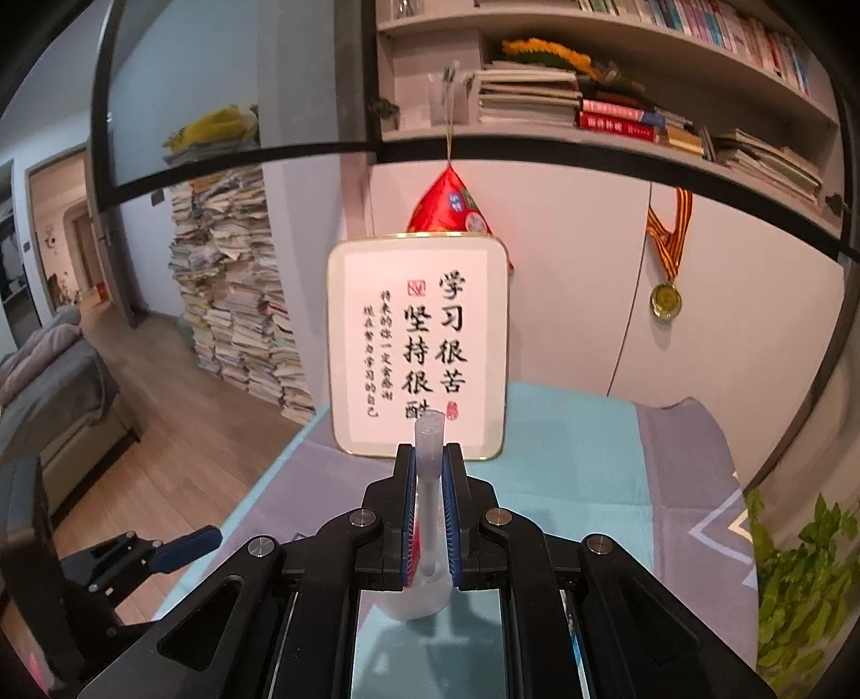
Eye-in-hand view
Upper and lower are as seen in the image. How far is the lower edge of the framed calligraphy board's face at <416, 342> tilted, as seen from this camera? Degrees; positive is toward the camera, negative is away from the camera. -5
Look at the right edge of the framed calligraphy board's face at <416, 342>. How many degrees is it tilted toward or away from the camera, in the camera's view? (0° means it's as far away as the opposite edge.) toward by 7°
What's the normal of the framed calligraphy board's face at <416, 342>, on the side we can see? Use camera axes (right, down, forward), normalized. (-0.08, 0.11, -0.99)
